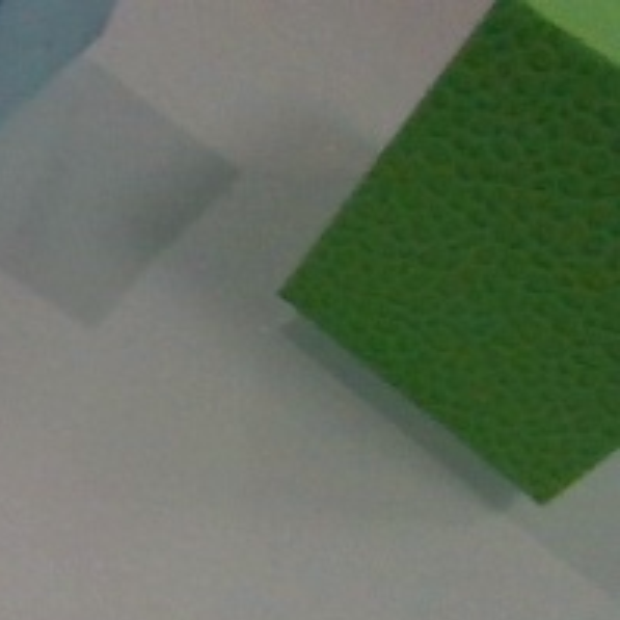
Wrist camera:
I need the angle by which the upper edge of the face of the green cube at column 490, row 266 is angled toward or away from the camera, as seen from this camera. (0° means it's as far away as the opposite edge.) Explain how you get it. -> Normal (right, down, forward): x=-0.48, y=0.45, z=-0.75
Result: 29 degrees toward.
